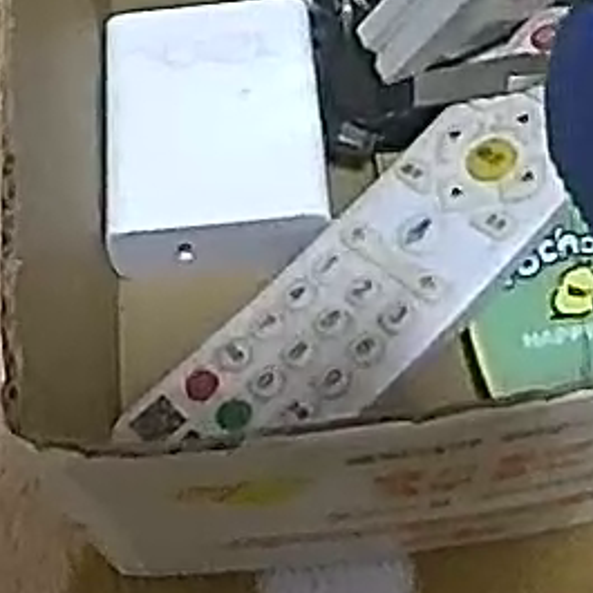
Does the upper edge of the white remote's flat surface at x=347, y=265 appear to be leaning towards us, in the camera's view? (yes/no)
no
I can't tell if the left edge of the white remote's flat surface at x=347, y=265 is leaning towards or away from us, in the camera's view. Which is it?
away
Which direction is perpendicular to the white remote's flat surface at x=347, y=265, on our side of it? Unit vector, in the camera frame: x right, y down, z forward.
[-0.30, -0.47, -0.83]
